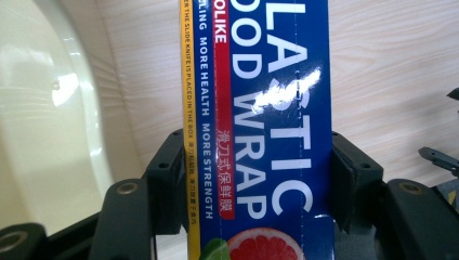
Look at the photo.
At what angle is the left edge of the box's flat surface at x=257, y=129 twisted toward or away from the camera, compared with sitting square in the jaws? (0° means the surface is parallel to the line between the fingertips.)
3 degrees toward
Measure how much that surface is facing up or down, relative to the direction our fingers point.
19 degrees up
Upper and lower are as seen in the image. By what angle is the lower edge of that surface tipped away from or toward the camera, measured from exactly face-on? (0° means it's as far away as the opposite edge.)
2 degrees toward
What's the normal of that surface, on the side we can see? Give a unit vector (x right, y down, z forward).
(0.06, -0.03, -1.00)
